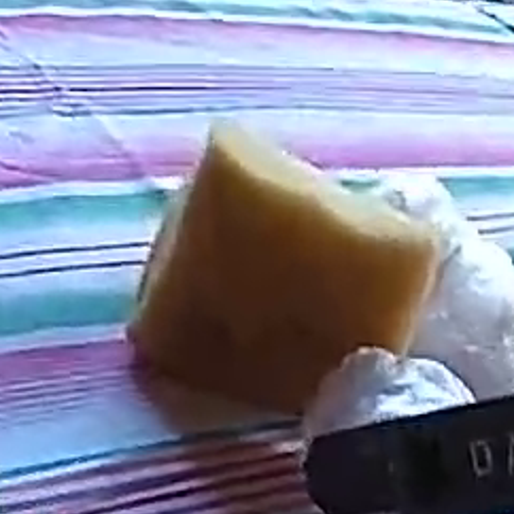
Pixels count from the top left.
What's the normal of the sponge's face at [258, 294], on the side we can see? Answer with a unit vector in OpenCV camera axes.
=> x=-0.10, y=0.42, z=-0.90
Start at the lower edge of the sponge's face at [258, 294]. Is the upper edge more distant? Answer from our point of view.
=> Nope.
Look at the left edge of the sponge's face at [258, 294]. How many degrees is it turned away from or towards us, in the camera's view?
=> 6 degrees away.
